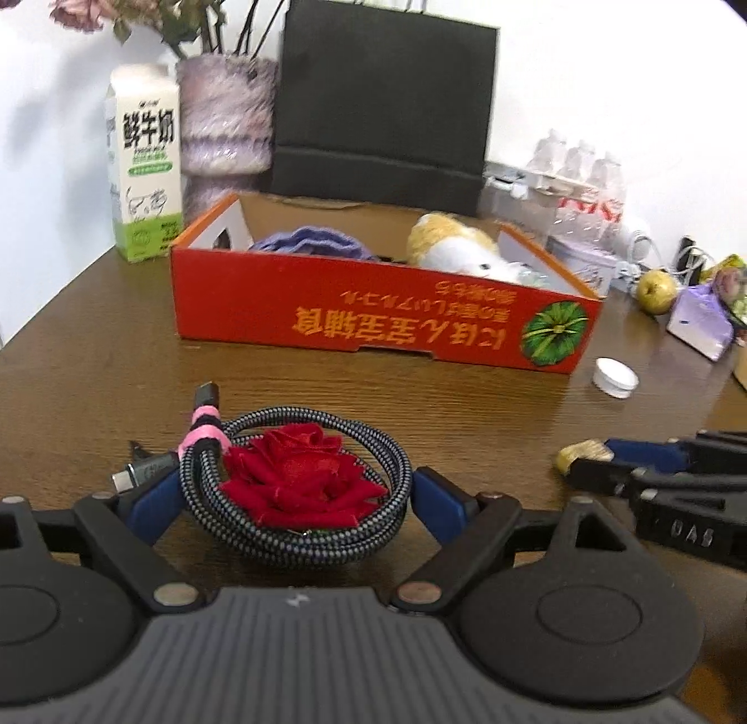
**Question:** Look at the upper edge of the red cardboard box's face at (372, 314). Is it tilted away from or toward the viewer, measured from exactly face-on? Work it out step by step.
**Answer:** Normal (right, down, forward): [0.09, 0.57, -0.81]
Result: toward

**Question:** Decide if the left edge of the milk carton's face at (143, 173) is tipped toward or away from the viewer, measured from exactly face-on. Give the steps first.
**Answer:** Normal (right, down, forward): [0.69, 0.46, -0.56]
Result: toward

